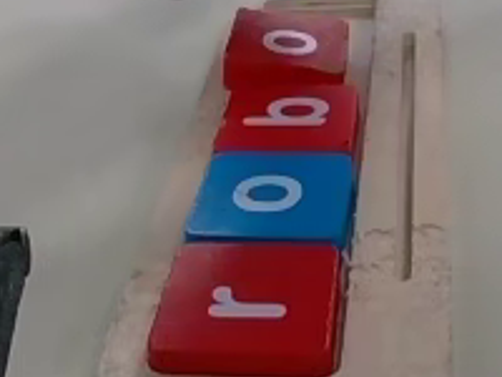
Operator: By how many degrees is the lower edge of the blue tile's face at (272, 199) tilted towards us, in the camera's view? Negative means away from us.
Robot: 57
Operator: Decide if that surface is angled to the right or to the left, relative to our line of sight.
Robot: to the left
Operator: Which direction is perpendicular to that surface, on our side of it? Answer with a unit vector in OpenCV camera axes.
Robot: (-0.10, -0.84, -0.53)
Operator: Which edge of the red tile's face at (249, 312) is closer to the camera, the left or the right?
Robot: the right edge
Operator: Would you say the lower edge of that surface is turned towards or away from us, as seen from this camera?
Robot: towards us
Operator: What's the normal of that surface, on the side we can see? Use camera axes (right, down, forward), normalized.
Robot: (-0.10, -0.83, -0.55)
